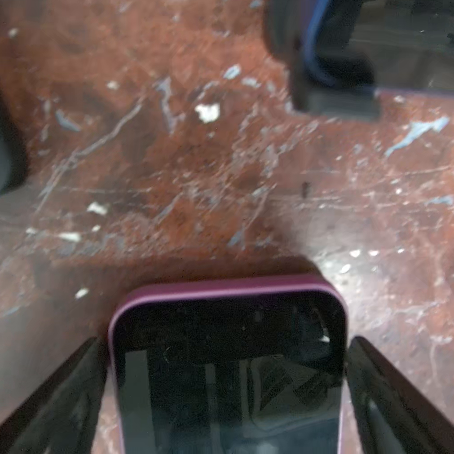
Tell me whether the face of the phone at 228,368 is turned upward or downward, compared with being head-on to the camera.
downward
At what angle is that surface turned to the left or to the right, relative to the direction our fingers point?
to the right by 4 degrees
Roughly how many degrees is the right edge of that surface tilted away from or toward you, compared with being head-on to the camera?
away from me by 6 degrees
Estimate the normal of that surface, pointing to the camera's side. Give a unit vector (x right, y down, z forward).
x=0.08, y=0.25, z=-0.96
